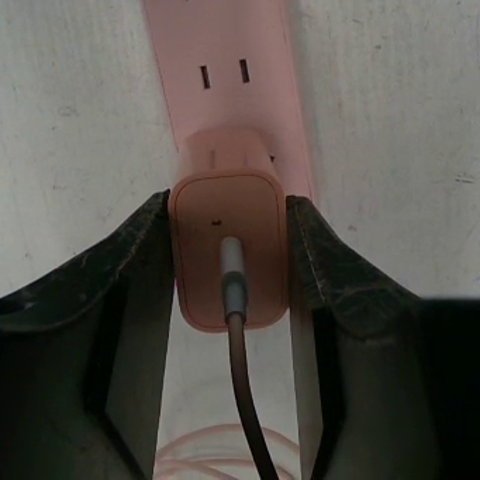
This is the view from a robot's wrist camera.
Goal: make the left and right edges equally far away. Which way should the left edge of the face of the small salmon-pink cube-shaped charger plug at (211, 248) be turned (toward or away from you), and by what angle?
Turn it toward me by 5 degrees.
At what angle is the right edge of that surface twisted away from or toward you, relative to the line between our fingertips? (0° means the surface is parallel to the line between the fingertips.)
0 degrees.
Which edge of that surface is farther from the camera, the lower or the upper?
The lower edge.
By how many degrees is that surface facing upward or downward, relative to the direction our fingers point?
Upward by 38 degrees.
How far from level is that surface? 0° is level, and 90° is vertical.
9 degrees.
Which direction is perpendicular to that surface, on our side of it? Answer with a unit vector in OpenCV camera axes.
[-0.03, 0.37, -0.93]
